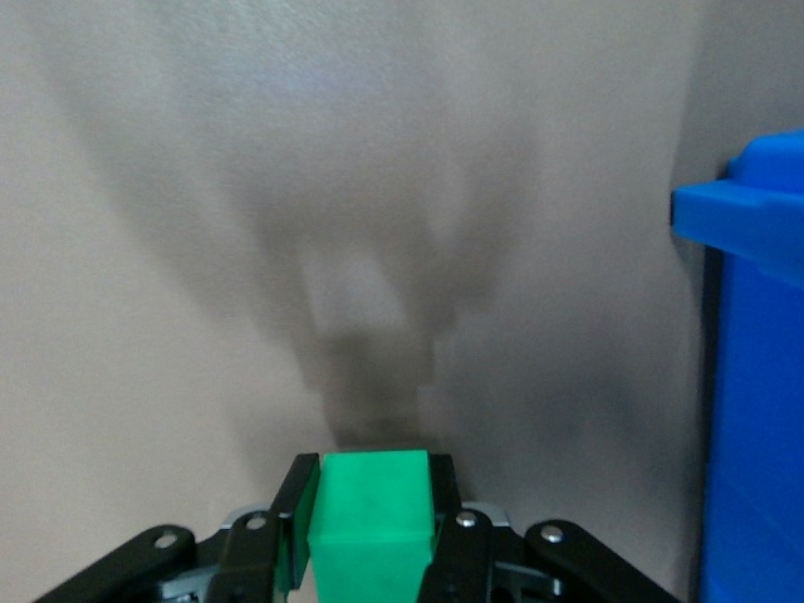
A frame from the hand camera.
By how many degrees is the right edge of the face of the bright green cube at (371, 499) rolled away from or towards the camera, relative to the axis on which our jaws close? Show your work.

Normal (right, down, forward): x=-0.07, y=-0.90, z=-0.43
Line between the fingertips: x=1.00, y=-0.01, z=0.00
Result: towards by 3 degrees

